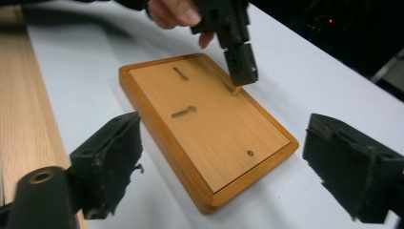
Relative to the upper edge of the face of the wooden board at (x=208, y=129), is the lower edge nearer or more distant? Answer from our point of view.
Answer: Nearer
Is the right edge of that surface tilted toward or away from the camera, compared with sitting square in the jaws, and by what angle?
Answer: Away from the camera by 13 degrees
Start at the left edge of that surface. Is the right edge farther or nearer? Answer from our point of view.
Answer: Farther
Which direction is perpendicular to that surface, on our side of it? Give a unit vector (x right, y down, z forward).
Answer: [0.23, -0.67, -0.70]
